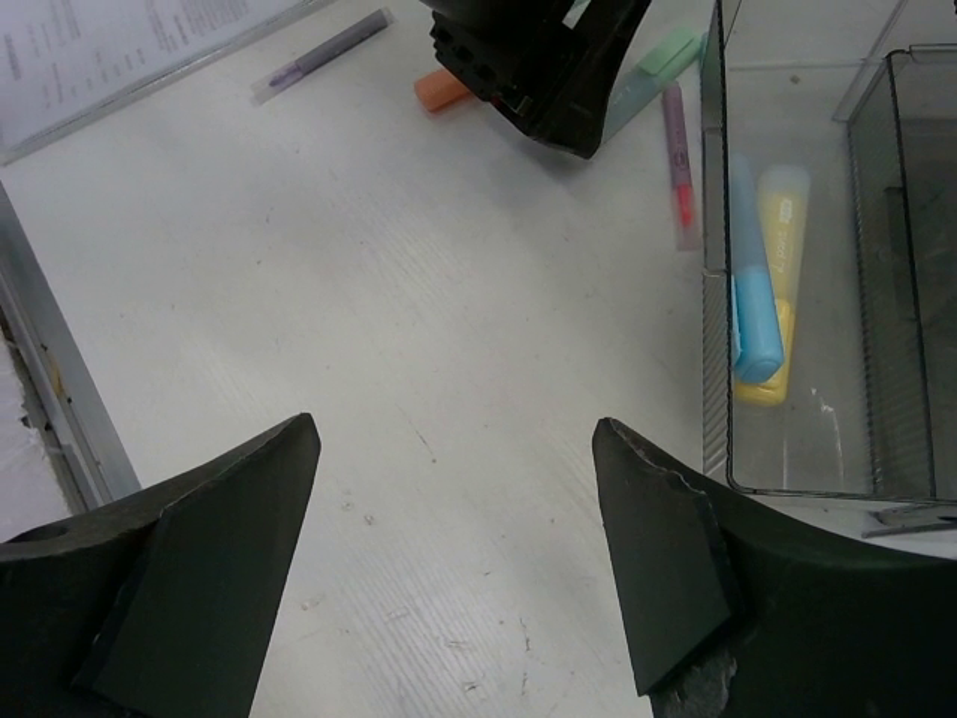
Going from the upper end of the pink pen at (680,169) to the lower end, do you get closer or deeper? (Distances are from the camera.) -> closer
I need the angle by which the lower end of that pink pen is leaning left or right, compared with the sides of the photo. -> 6° right
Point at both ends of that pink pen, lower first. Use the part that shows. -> (689,250) and (670,83)
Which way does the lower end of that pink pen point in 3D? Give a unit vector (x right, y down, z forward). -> [-0.01, 0.95, -0.30]
